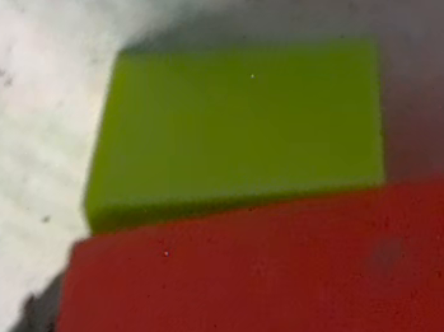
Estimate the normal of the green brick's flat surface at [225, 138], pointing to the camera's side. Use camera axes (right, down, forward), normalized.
x=-0.12, y=-0.54, z=-0.83
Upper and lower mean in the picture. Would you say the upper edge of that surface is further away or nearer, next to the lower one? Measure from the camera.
Further away
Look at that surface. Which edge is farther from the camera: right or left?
Left
